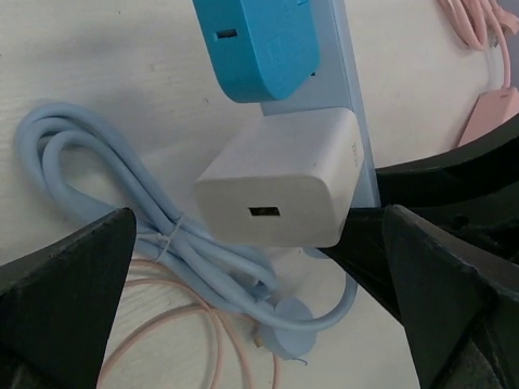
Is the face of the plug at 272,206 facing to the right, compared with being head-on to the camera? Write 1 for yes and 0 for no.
0
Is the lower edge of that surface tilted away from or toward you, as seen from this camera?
Away.
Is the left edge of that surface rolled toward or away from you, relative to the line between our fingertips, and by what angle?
17° away.
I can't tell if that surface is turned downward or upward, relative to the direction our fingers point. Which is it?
Up.
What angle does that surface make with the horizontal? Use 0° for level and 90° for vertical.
64°.
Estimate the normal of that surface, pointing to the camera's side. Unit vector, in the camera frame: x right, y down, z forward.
x=-0.32, y=0.57, z=-0.75
